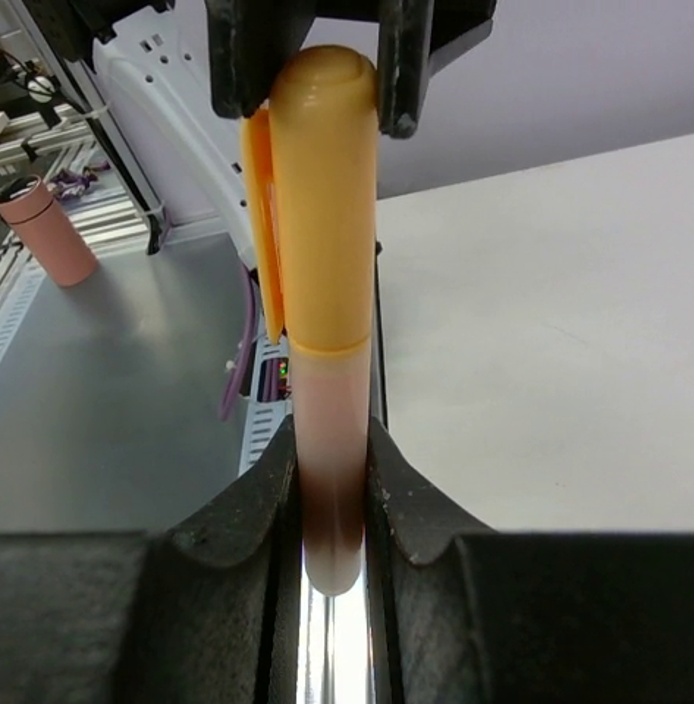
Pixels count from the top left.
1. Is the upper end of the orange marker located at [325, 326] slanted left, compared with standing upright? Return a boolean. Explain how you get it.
Ends: upper [312, 47]; lower [337, 594]
Axis, lower to upper (right, down, forward): (-0.02, -0.82, -0.58)
Up: (-0.23, -0.65, -0.72)
Result: false
